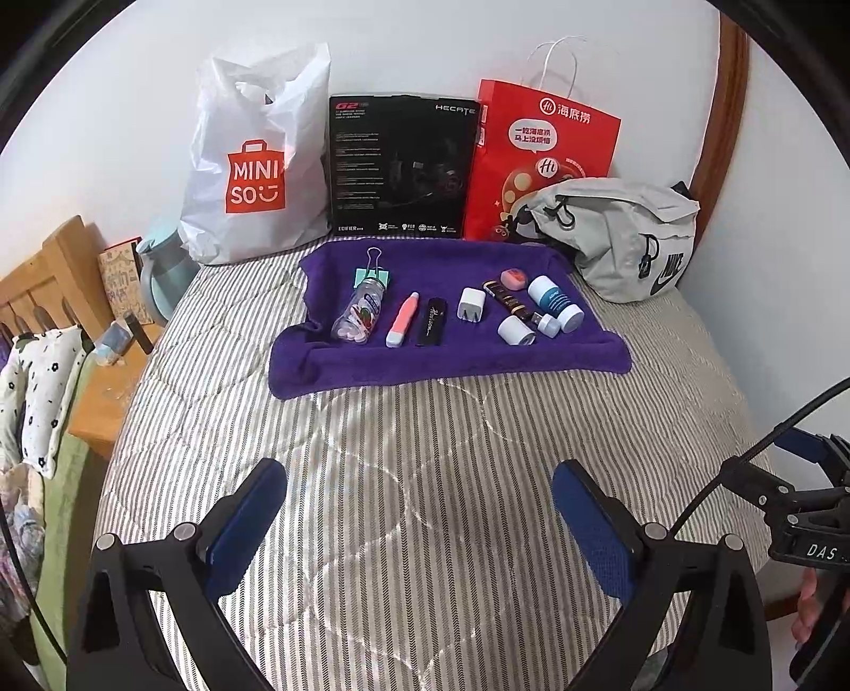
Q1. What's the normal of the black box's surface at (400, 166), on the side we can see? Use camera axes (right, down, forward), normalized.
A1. x=0.09, y=0.71, z=-0.69

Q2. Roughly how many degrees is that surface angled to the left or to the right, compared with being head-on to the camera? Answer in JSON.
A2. {"direction": "right", "degrees": 1}

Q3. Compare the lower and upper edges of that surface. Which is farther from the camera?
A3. The lower edge

